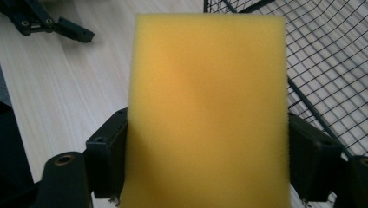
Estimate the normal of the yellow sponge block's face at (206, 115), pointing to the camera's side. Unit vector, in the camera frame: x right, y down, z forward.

(-0.03, -0.06, -1.00)

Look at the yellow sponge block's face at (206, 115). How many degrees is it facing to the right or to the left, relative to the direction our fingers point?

left by 2°

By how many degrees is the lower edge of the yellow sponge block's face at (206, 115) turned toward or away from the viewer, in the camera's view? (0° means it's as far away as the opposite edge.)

0°

